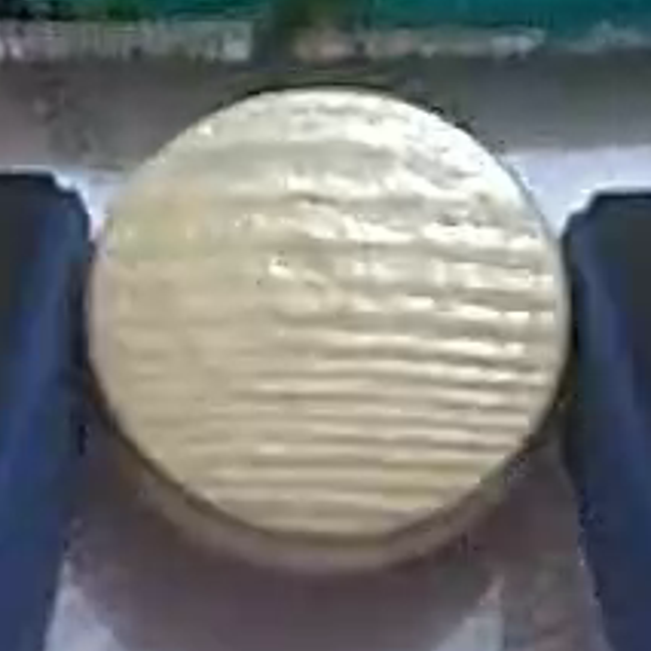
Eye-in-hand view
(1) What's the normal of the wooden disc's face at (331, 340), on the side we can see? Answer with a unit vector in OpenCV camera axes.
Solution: (-0.02, -0.22, -0.97)
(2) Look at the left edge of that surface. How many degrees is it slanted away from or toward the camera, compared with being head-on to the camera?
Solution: 1 degree away from the camera
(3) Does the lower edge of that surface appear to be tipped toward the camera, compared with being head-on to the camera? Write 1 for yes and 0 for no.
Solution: 1
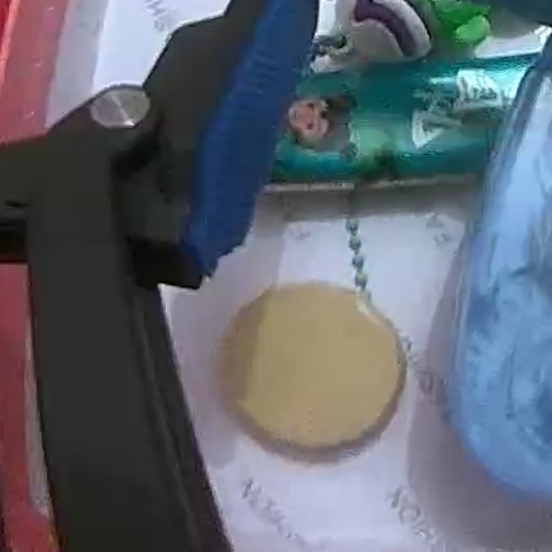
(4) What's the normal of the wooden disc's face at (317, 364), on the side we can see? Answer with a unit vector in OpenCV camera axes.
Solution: (-0.24, 0.03, -0.97)
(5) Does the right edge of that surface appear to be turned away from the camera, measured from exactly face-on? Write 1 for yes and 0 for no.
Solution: 0
